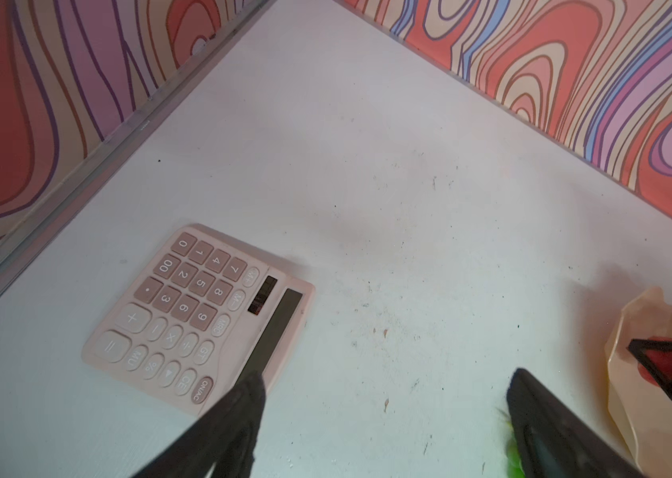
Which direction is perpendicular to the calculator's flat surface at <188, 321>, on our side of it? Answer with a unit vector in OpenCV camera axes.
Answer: (0.02, -0.35, -0.94)
